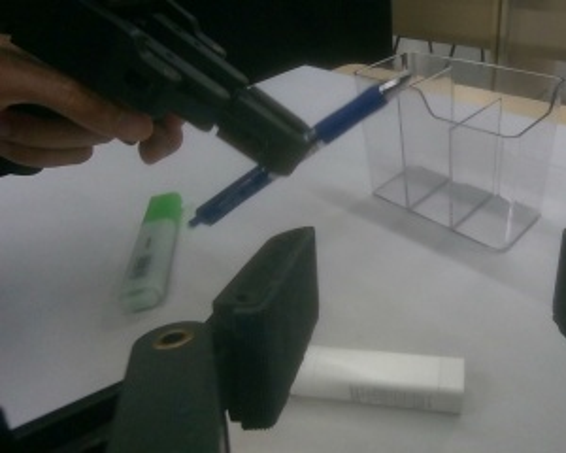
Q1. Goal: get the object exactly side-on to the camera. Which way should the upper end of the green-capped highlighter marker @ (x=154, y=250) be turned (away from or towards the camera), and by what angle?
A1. Turn it 51° towards the camera

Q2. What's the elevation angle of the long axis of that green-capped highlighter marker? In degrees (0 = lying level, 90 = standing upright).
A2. 0°

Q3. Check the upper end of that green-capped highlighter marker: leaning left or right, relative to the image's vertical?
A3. Right

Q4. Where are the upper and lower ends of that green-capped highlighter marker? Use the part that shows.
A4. (x=170, y=191) and (x=138, y=312)

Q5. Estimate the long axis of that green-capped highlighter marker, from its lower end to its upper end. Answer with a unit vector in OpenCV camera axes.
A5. (-0.06, -0.59, 0.81)

